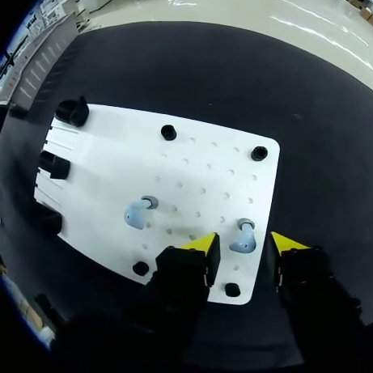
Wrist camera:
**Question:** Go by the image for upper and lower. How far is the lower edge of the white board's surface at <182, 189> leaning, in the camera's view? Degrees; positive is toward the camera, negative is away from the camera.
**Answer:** 5

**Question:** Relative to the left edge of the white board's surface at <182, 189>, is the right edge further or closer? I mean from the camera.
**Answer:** closer

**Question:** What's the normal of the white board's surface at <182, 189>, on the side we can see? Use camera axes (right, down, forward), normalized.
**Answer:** x=-0.14, y=-0.11, z=-0.98

